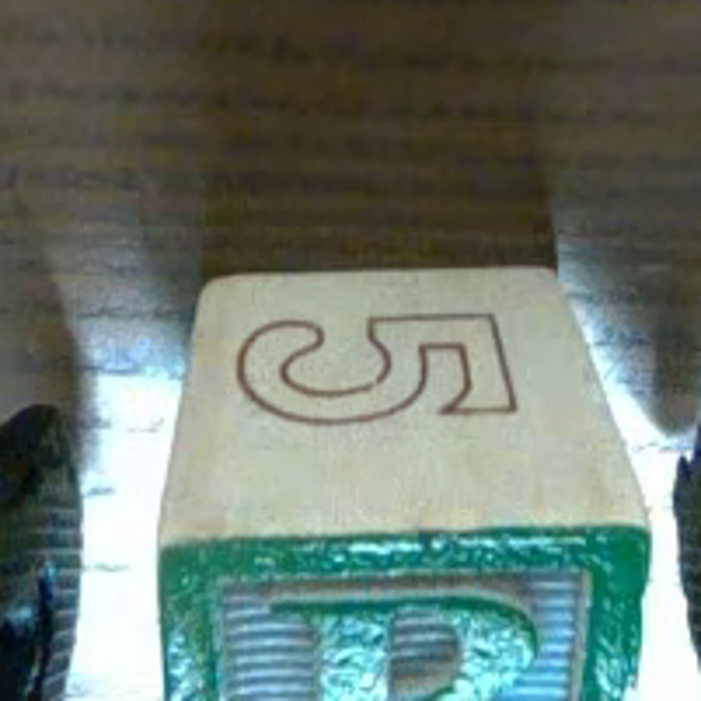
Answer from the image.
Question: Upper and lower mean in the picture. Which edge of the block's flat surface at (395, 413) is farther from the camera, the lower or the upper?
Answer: the upper edge

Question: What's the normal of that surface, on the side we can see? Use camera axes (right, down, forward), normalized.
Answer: [-0.02, -0.81, -0.58]

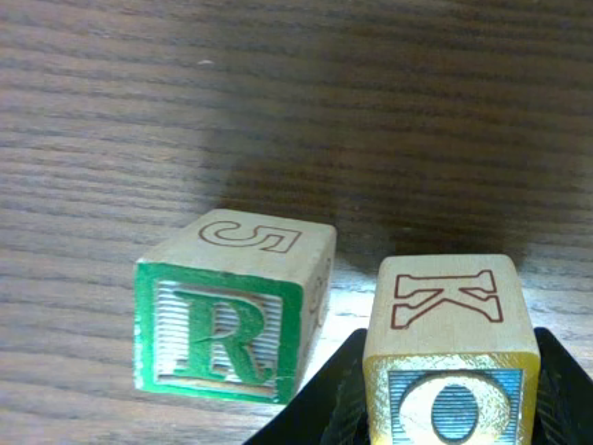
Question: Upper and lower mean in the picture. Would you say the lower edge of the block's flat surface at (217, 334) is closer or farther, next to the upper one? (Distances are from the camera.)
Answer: farther

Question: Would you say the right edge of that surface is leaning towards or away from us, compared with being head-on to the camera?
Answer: towards us

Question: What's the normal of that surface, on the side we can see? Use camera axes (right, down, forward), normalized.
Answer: [-0.25, 0.28, -0.93]

